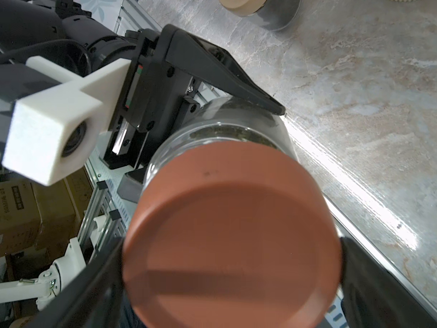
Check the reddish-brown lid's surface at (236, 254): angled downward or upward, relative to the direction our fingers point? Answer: Up.
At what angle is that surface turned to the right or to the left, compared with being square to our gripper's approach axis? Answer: 1 degree right.
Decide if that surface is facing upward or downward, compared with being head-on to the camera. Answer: Down.
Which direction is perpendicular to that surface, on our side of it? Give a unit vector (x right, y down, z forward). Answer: (-0.06, 0.44, -0.90)
